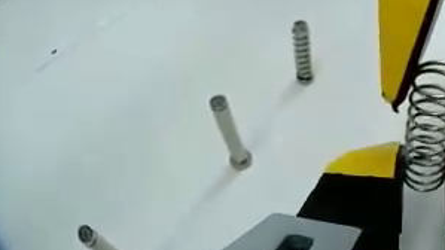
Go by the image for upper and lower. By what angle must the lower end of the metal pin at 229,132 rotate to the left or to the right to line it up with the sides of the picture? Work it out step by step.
Ends: lower 245,168; upper 216,95
Result: turn it 21 deg to the left

